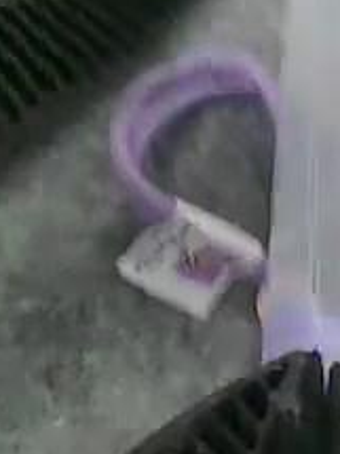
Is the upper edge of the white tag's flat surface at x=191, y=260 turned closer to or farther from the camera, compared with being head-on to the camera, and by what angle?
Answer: Farther by 8°
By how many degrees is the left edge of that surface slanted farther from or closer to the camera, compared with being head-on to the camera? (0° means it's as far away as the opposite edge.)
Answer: 0°
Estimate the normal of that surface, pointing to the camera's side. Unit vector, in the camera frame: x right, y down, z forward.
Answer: [-0.01, -0.17, -0.99]
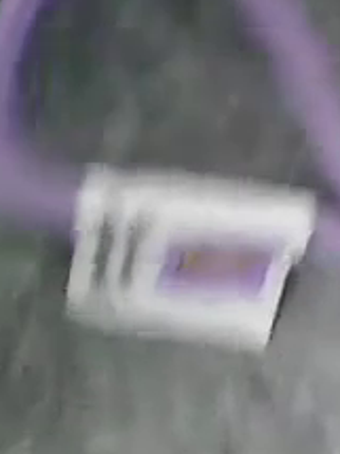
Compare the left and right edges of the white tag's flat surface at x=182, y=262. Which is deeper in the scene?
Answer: Left
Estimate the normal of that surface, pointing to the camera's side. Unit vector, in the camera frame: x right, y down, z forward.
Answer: [-0.37, 0.18, -0.91]
